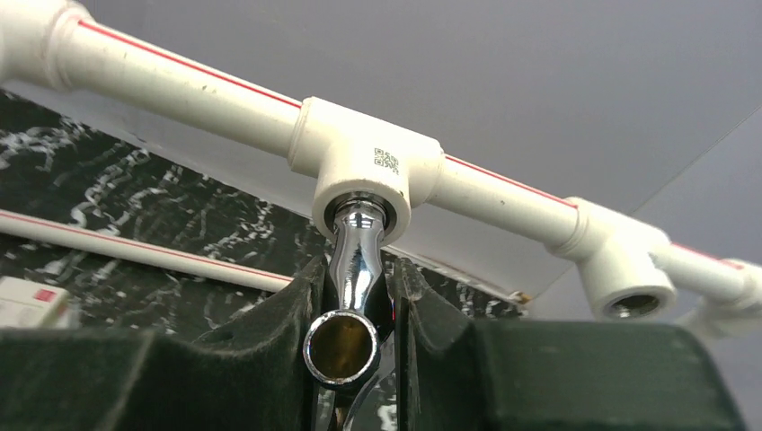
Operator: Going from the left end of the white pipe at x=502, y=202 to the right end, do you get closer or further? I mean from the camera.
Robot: Further
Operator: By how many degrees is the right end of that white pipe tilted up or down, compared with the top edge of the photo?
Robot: Down by 21 deg
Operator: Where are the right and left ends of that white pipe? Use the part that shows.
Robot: x=574, y=230 and x=437, y=177
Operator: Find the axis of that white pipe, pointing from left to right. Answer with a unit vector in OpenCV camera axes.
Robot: [0.90, 0.30, 0.31]
